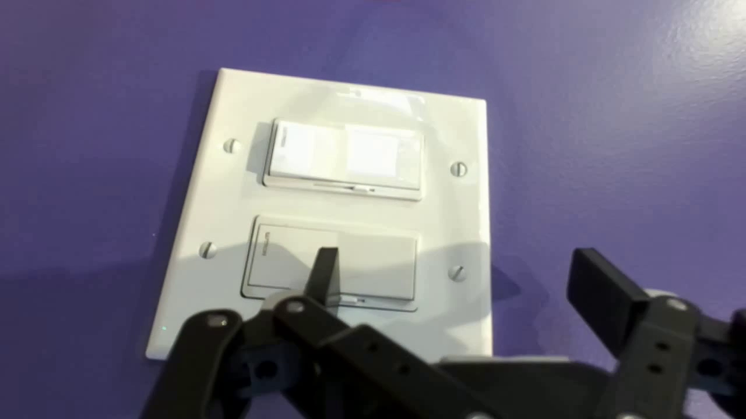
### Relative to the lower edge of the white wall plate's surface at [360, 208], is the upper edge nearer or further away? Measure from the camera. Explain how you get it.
Normal (right, down, forward): (0.06, -0.37, -0.93)
Result: Further away.

